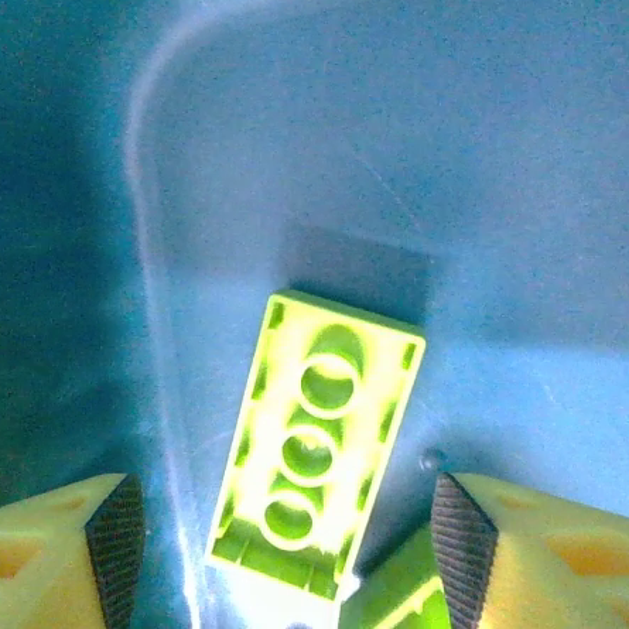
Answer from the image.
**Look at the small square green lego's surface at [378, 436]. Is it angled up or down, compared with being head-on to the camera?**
down

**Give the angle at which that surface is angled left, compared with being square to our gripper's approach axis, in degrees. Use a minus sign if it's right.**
14

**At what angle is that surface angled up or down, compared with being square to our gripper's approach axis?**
up by 14 degrees

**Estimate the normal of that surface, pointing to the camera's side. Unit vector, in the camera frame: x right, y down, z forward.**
[-0.18, 0.24, -0.95]

